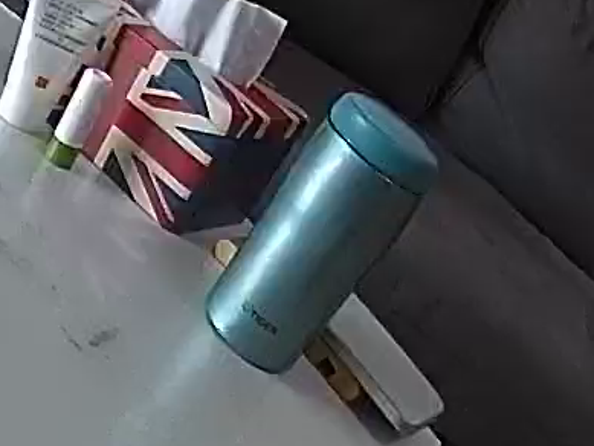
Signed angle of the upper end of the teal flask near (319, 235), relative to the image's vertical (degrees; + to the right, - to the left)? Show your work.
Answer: Ends: upper (401, 117); lower (232, 352)
Result: 36
